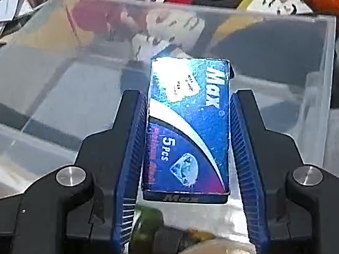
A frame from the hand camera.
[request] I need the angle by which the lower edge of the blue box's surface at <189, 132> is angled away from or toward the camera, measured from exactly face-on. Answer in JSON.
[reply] {"direction": "toward", "degrees": 21}
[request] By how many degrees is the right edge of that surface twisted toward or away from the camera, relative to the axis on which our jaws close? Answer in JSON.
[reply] {"direction": "away", "degrees": 1}
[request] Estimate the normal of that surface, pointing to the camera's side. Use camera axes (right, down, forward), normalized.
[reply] [-0.01, -0.37, -0.93]
